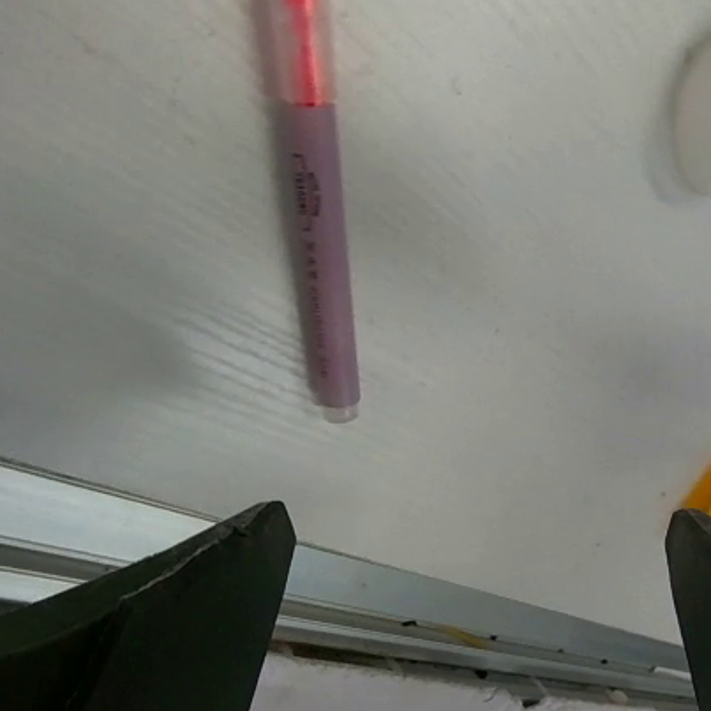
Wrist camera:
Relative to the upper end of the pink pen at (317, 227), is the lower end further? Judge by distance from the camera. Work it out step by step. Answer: Ends: lower (338, 421); upper (293, 0)
Axis, upper to lower (right, down, forward): [0.07, 0.91, 0.42]
Result: Yes.
